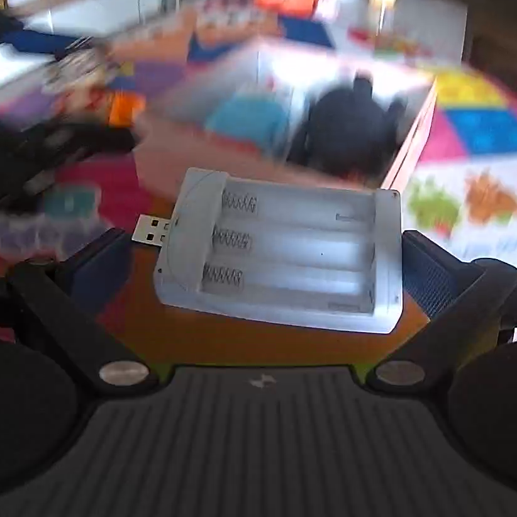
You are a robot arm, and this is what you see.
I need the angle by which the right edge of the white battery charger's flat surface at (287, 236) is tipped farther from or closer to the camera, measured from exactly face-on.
0 deg
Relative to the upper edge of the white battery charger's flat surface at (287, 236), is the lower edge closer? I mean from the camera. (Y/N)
Y
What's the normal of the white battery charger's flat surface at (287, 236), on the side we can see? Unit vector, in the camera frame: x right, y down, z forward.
(-0.06, -0.29, -0.95)
